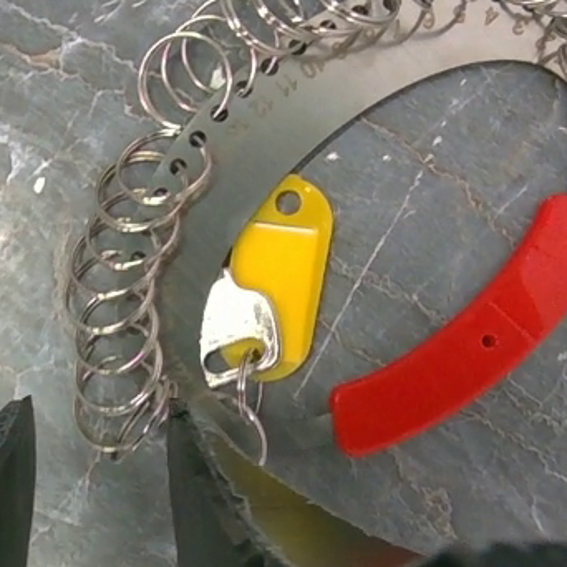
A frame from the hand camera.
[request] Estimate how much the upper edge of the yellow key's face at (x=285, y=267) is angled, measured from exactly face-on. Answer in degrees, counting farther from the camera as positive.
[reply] 7
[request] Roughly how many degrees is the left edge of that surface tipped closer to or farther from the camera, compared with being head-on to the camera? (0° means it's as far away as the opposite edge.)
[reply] Closer to the camera by 4°.
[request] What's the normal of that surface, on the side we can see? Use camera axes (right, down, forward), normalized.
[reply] (0.07, -0.10, -0.99)
